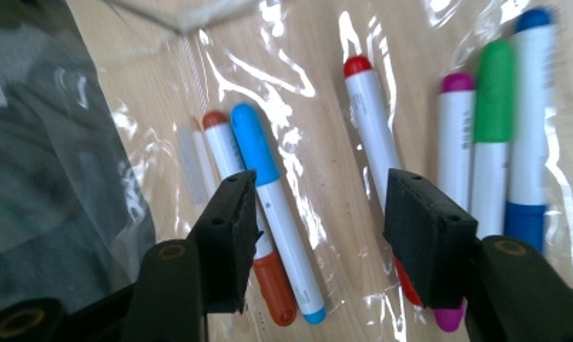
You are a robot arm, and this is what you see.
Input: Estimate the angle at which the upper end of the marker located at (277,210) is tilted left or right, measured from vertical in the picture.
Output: 20° left
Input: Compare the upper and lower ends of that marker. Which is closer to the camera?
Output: Upper
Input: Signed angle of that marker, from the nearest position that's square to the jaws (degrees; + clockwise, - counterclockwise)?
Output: -20
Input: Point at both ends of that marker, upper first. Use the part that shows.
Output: (240,104) and (318,323)
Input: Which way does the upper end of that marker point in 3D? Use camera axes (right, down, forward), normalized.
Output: [-0.33, -0.94, -0.08]
